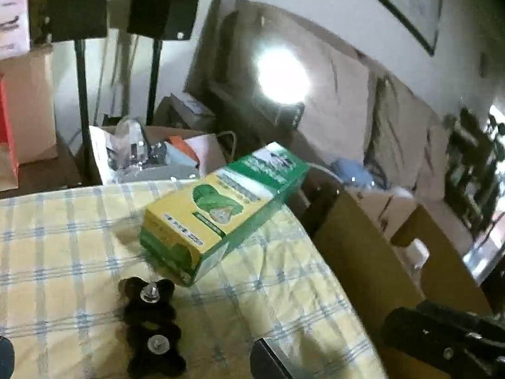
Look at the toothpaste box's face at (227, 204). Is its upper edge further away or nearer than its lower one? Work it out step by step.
Normal (right, down, forward): x=0.37, y=-0.77, z=-0.51
Result: further away
